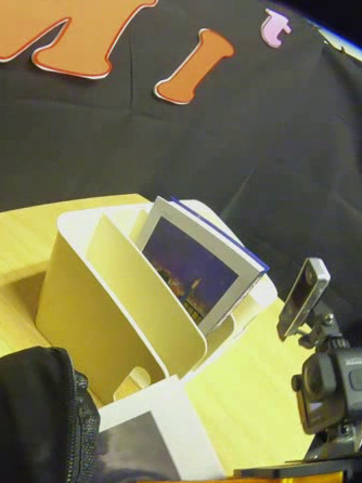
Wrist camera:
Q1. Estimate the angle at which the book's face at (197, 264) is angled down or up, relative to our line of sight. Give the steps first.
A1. Normal (right, down, forward): (-0.52, 0.08, -0.85)
Result: Down by 9 degrees.

